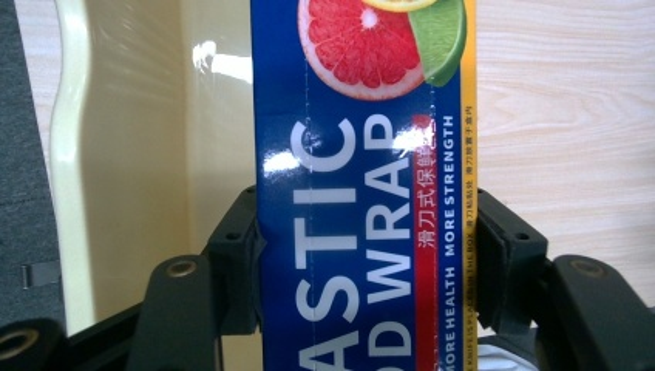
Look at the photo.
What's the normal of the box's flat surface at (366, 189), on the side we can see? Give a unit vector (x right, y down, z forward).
x=0.02, y=0.03, z=-1.00

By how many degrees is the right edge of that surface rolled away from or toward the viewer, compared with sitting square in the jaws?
Away from the viewer by 1°

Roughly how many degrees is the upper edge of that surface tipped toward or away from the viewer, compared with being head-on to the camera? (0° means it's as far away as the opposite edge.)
Toward the viewer by 2°

